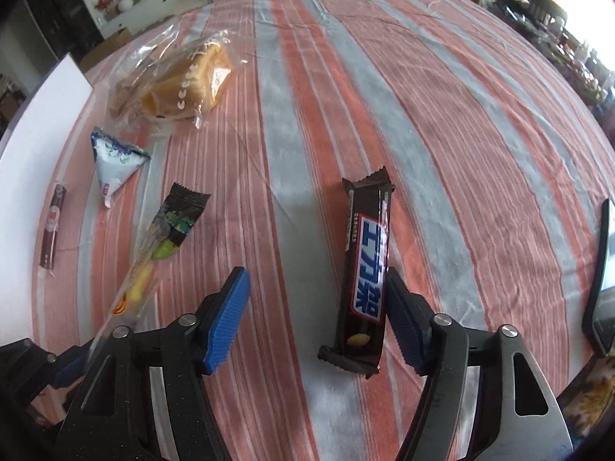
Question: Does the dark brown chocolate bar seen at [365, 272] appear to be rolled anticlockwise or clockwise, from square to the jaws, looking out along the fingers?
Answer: clockwise

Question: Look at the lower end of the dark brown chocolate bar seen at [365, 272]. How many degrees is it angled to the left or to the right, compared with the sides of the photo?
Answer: left by 5°

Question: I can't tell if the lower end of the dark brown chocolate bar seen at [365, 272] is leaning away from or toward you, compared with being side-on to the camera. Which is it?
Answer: toward

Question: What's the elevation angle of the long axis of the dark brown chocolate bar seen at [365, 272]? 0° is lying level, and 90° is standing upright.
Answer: 1°

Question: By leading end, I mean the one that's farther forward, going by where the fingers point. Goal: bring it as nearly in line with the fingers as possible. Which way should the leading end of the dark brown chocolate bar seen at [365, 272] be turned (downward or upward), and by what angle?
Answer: turn it down by 51°

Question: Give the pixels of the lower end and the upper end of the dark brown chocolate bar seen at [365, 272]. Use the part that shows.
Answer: [352, 376] and [371, 166]

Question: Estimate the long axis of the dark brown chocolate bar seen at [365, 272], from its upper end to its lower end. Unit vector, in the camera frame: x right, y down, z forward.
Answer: [-0.15, 0.93, -0.32]

